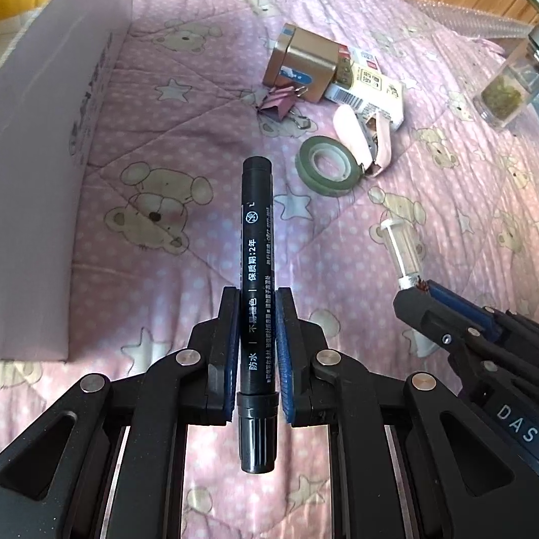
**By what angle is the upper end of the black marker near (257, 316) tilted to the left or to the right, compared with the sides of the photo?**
To the left by 1 degree

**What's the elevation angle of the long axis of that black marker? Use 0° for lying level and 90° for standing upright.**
1 degree

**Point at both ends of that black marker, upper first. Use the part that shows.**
(254, 157) and (259, 473)

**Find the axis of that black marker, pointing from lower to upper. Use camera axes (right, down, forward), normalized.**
x=-0.03, y=-0.97, z=0.25

